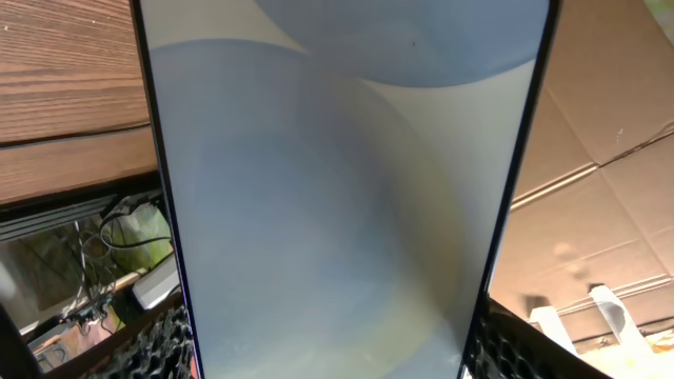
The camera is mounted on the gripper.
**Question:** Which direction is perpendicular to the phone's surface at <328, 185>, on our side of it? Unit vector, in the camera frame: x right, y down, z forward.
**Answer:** [-0.03, 0.36, -0.93]

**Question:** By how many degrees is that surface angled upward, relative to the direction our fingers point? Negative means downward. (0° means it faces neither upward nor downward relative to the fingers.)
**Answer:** 5

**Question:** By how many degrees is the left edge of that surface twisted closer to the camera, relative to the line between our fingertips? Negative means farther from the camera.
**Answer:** -2

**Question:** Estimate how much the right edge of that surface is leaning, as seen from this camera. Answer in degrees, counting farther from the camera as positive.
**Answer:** -4

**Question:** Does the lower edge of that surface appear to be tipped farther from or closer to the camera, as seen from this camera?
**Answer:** Farther from the camera.

